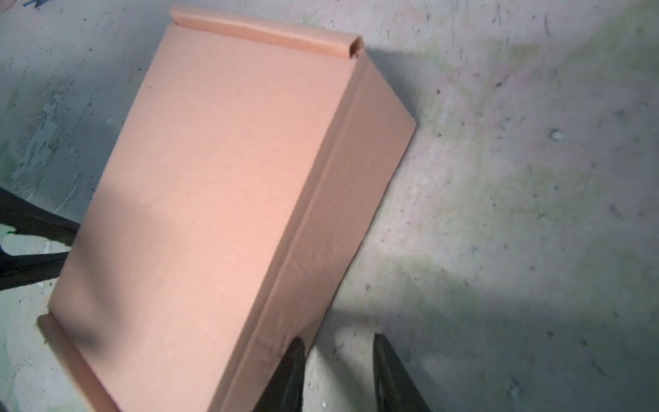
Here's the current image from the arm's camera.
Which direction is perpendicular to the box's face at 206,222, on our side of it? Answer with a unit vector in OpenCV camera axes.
(-0.37, -0.21, -0.91)
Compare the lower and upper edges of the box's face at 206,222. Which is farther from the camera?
Upper.
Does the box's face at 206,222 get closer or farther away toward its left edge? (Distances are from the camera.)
Farther away.
